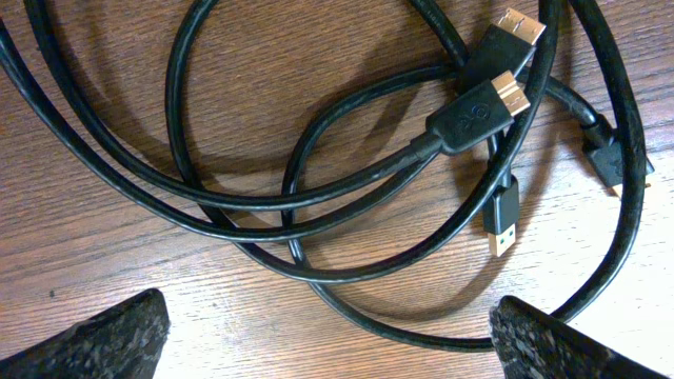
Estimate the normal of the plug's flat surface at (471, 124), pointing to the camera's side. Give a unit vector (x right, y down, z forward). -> (-0.27, 0.11, -0.96)
